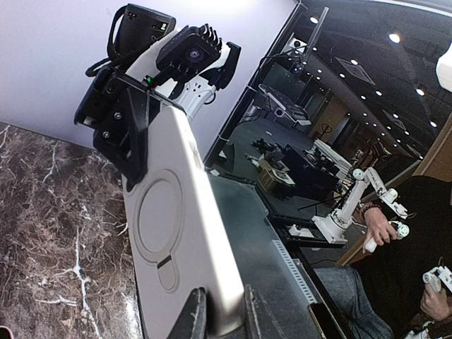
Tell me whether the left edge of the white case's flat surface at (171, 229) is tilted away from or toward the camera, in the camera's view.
Away from the camera.
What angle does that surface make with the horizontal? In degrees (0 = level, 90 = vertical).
79°.
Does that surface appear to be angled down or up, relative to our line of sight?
Up.
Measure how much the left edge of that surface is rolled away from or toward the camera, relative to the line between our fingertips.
Away from the camera by 40°.
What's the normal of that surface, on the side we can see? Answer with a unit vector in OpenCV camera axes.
[-0.64, -0.31, -0.70]
